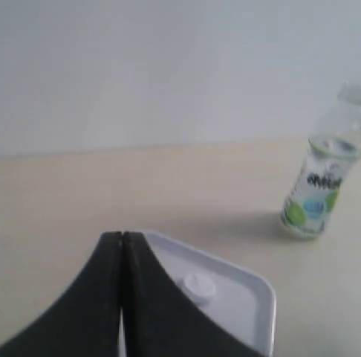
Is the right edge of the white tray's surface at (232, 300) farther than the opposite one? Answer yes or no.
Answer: Yes
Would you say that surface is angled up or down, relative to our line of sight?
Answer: Up
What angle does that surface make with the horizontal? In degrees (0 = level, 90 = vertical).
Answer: 0°
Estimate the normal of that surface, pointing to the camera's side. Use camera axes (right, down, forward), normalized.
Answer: [0.19, -0.84, -0.51]
